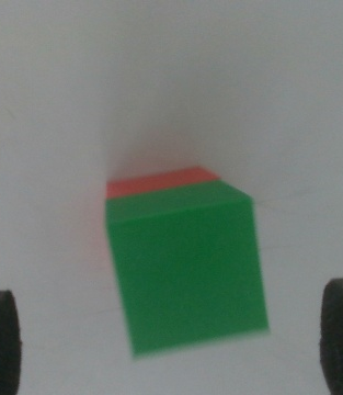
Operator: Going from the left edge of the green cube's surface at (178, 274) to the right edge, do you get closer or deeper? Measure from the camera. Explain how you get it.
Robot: Normal (right, down, forward): (0.18, 0.22, -0.96)
Result: Deeper.
